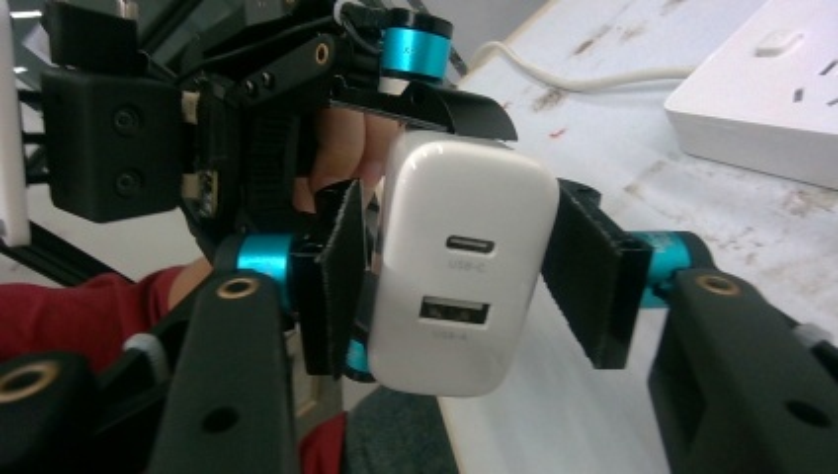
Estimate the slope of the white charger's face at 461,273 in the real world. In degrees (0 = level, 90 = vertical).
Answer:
75°
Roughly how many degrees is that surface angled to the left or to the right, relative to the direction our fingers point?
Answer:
right by 2°
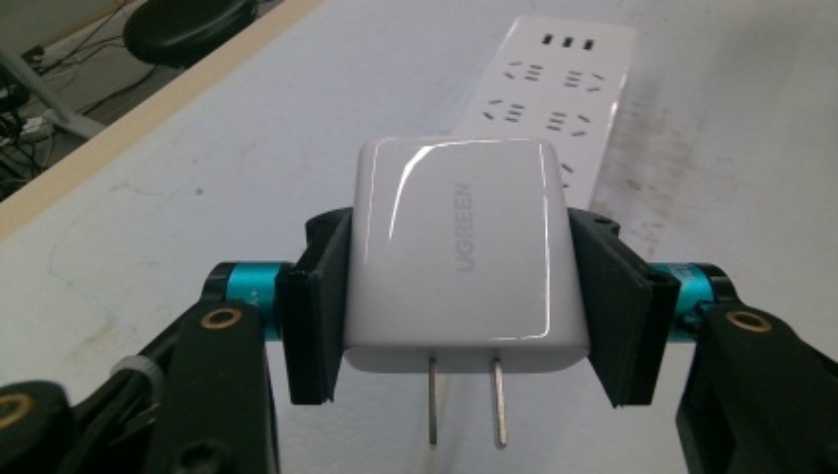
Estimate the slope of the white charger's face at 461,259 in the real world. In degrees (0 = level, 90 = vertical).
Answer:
10°
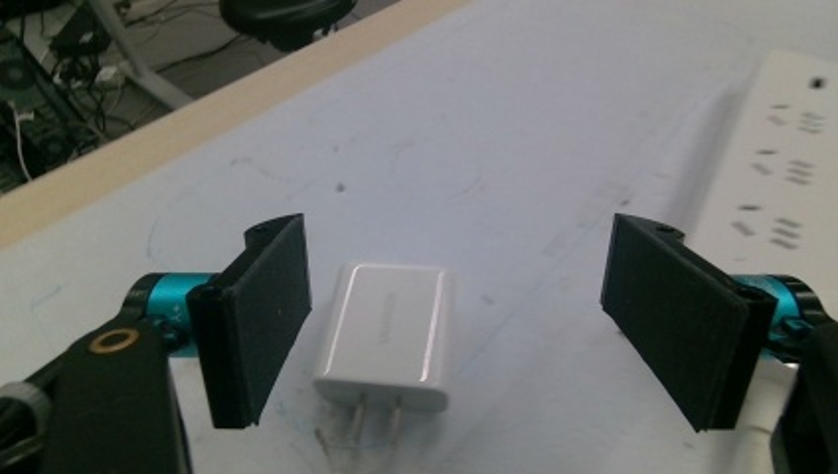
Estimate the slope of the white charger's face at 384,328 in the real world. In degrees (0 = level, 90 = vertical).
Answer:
0°
